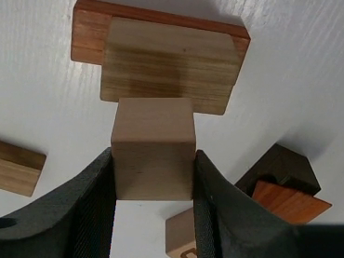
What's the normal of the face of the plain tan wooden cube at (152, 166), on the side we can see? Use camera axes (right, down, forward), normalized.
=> [-0.01, 0.60, -0.80]
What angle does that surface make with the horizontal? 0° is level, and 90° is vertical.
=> 4°
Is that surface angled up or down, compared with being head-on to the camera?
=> Down
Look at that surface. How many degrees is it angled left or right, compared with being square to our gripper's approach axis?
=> 0°
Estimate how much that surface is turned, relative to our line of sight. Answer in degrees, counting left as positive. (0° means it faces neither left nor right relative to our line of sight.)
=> 4
